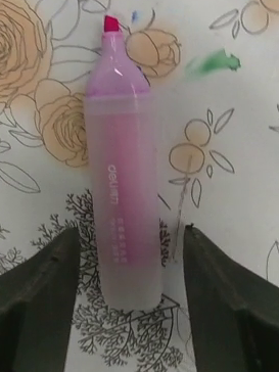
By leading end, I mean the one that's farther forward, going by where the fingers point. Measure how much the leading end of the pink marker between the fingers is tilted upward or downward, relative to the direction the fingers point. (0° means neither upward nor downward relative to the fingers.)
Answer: 56 degrees up
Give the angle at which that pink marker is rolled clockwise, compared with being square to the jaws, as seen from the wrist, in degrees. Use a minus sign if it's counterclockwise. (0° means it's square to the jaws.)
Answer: -4
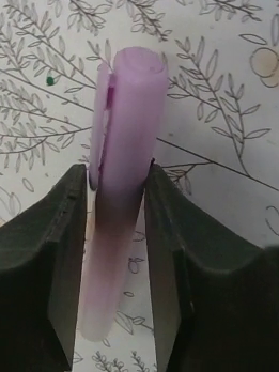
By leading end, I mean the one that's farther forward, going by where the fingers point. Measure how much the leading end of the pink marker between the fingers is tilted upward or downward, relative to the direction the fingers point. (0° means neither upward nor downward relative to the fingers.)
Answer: 70 degrees up
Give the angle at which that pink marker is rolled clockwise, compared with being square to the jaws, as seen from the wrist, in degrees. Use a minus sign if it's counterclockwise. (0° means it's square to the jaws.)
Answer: 7
